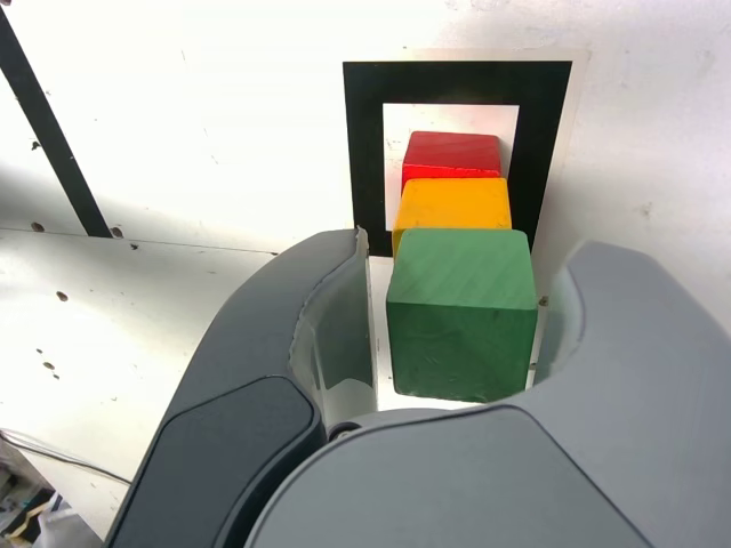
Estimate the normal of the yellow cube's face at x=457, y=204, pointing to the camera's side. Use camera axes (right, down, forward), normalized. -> [-0.10, -0.80, -0.59]
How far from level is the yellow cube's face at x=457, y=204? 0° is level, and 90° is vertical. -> 89 degrees
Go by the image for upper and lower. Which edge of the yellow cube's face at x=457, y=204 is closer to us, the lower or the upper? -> the lower edge
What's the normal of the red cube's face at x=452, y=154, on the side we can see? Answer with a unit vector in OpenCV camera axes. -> [-0.02, -0.79, -0.62]
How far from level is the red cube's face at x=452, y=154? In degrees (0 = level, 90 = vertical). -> 90 degrees
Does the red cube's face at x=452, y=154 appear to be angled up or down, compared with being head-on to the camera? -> up
